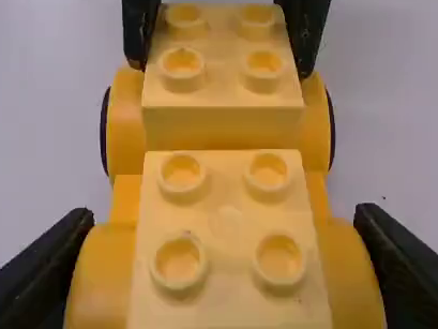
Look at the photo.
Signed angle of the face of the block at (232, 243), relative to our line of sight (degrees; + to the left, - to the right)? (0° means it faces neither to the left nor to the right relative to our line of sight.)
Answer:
-2
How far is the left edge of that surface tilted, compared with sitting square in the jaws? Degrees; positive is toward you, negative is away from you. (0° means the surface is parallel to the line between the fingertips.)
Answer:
2
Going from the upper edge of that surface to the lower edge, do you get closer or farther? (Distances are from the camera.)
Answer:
closer
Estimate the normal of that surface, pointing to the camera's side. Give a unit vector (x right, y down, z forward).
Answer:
(0.01, -0.55, -0.84)
